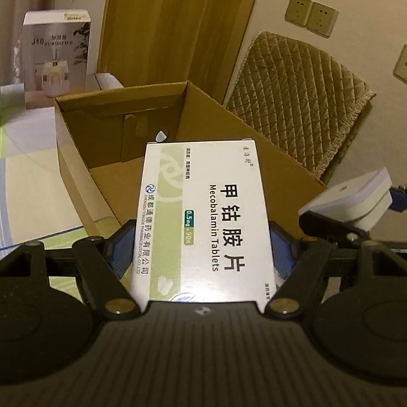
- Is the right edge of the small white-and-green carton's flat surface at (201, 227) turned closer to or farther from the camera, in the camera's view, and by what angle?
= 2 deg closer
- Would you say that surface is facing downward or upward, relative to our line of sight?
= up
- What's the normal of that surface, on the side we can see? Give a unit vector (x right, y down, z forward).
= x=-0.03, y=-0.55, z=-0.84
